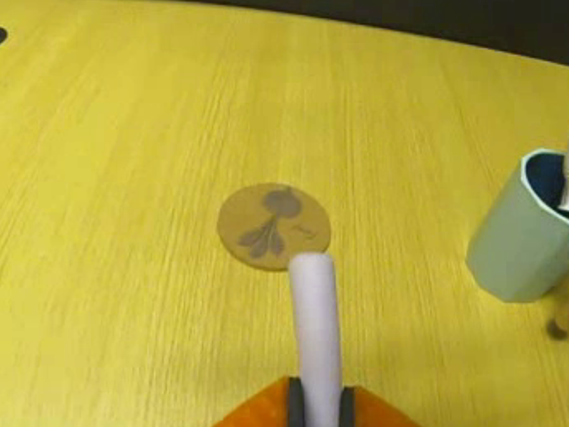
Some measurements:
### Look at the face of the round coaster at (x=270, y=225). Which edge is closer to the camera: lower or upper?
lower

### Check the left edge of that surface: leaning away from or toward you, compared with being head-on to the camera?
toward

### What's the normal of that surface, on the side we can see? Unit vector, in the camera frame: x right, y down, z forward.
x=0.13, y=-0.68, z=-0.72

